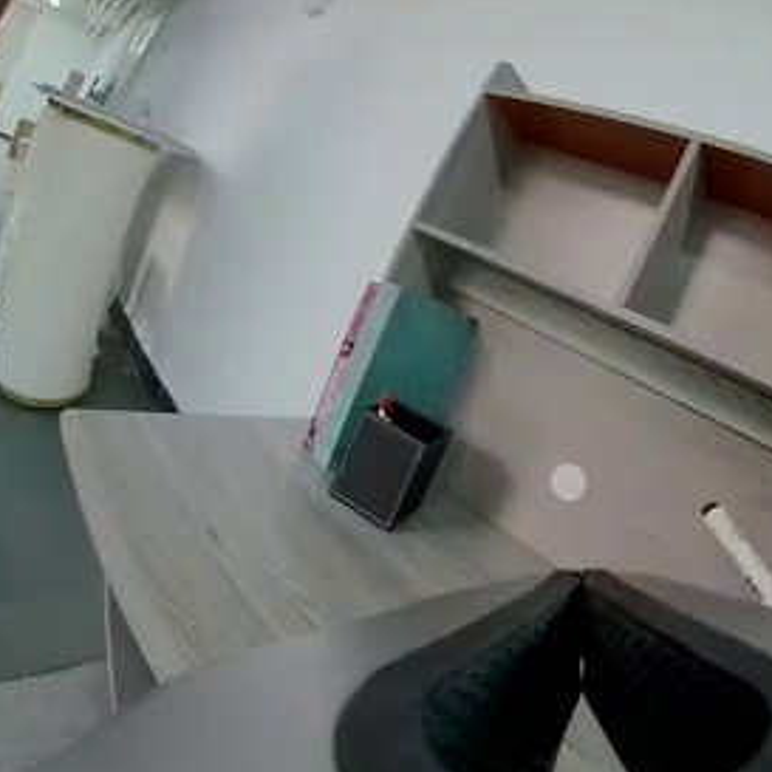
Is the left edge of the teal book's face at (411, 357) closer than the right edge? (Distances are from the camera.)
yep

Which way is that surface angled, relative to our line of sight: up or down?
down

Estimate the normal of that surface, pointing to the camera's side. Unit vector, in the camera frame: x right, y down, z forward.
x=0.59, y=0.43, z=-0.68

